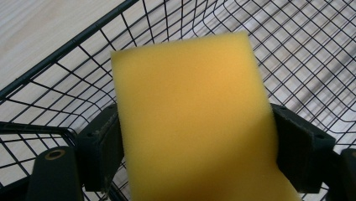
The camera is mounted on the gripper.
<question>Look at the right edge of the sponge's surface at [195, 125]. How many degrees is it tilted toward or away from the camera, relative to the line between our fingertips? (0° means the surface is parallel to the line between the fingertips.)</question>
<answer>away from the camera by 3°</answer>
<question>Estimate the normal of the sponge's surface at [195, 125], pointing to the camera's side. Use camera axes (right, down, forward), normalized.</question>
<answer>x=0.06, y=-0.19, z=-0.98</answer>
